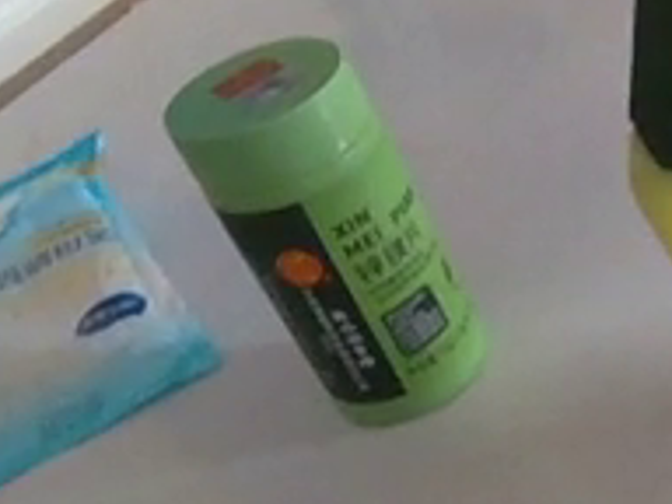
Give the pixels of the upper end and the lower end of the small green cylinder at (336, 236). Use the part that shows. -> (228, 56) and (438, 407)
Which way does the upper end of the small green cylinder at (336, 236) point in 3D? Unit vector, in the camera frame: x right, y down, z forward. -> (-0.44, -0.77, -0.46)
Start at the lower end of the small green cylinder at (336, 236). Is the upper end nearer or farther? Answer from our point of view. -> nearer
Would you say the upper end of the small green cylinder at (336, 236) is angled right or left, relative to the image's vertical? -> left
